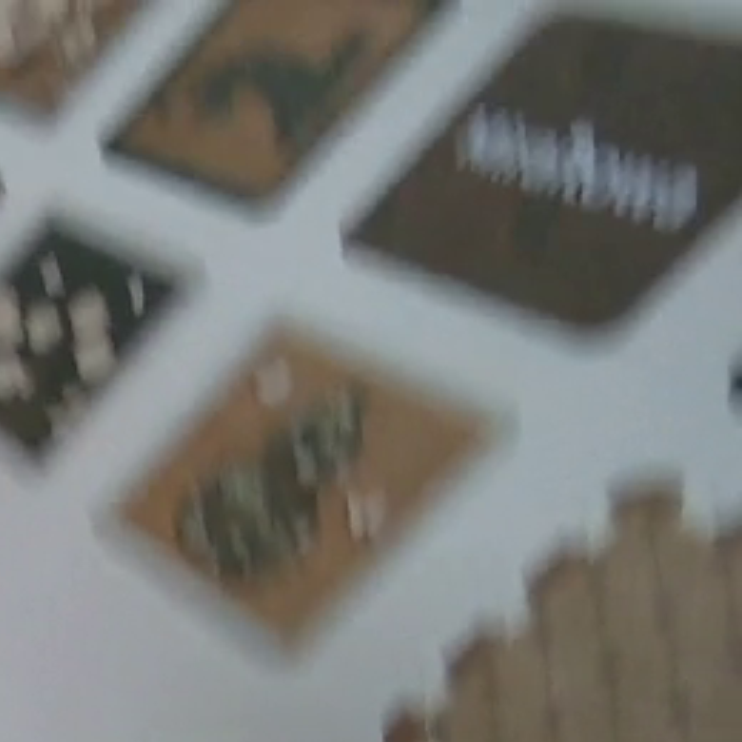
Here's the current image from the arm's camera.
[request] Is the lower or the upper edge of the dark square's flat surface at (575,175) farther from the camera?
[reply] the upper edge
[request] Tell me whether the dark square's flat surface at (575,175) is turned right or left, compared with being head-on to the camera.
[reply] left
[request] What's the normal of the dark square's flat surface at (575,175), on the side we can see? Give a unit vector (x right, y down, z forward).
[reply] x=-0.25, y=-0.53, z=-0.81
